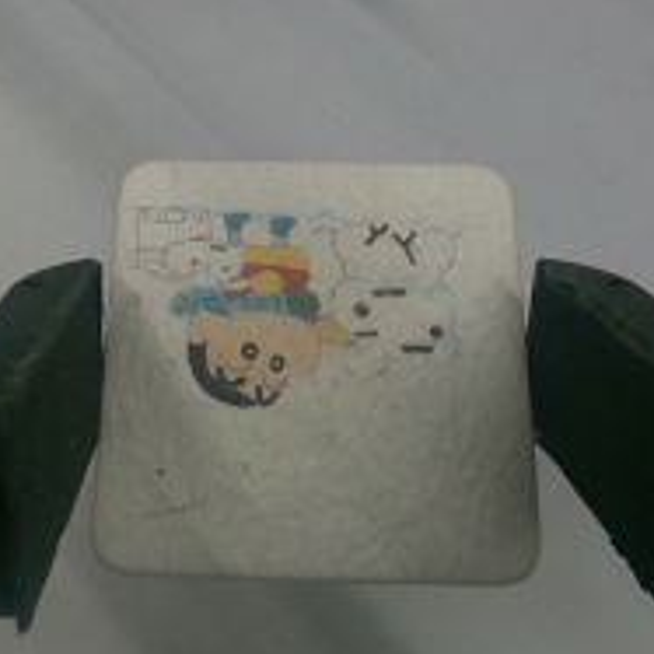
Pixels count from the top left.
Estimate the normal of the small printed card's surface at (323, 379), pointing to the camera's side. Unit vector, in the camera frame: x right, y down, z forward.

(0.10, -0.19, -0.98)

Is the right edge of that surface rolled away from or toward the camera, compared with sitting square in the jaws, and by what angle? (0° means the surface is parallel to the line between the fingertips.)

0 degrees.

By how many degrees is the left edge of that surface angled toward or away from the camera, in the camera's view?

Toward by 5 degrees.

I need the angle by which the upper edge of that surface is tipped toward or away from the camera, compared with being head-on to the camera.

Away by 7 degrees.

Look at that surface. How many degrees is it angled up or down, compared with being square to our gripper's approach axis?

Up by 33 degrees.

